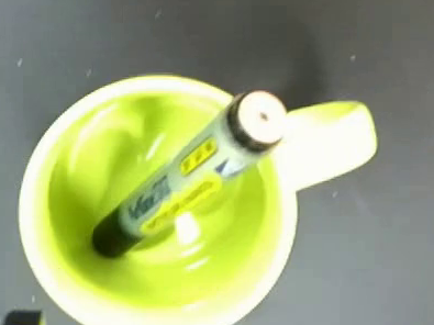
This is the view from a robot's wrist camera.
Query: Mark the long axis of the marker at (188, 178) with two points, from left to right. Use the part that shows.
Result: (96, 250) and (283, 104)
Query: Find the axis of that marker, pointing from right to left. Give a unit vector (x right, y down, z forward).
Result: [-0.47, 0.36, 0.81]
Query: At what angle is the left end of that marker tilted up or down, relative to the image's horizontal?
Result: Down by 38 deg.
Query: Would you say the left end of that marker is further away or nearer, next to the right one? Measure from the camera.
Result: Further away.
